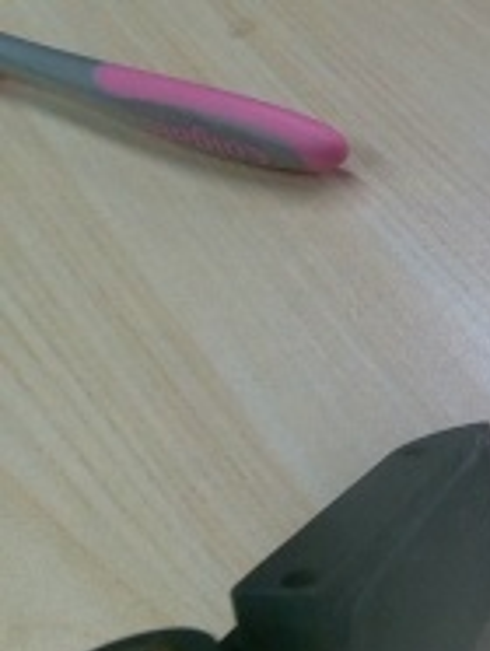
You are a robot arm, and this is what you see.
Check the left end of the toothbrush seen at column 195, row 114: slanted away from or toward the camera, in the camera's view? away
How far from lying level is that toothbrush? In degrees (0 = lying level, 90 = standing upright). 0°
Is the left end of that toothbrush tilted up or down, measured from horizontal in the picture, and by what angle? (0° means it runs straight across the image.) 17° up
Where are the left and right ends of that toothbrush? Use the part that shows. column 0, row 54 and column 344, row 159
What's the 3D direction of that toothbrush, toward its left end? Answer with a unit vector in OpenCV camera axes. (-0.68, -0.27, 0.69)
